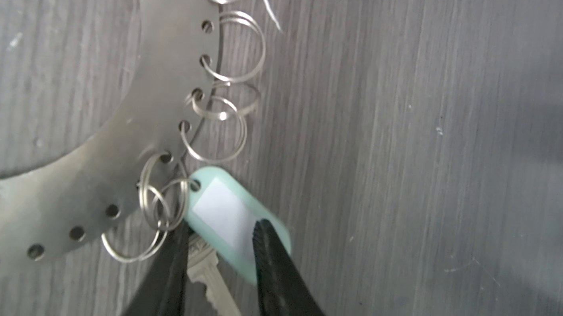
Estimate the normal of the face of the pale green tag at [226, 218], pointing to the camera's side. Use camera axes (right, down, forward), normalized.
x=0.48, y=0.20, z=-0.85
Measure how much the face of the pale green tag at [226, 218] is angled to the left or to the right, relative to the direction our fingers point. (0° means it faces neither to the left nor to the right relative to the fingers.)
right by 18 degrees
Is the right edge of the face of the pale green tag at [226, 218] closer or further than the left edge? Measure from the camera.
further
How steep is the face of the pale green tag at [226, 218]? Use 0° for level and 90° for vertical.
7 degrees
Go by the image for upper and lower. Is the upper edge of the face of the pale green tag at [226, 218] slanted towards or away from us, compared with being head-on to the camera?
towards
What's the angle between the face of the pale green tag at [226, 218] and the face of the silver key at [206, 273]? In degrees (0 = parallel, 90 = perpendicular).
6 degrees
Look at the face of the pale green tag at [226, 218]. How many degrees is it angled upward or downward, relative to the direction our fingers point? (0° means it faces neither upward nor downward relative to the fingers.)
up by 29 degrees
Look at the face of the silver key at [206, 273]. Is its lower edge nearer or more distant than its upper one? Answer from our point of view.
more distant
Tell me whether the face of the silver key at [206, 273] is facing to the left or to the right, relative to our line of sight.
right
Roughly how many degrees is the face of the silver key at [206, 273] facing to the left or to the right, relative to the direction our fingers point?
right by 22 degrees
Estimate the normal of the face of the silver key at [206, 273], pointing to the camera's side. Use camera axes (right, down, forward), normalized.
x=0.54, y=0.28, z=-0.80
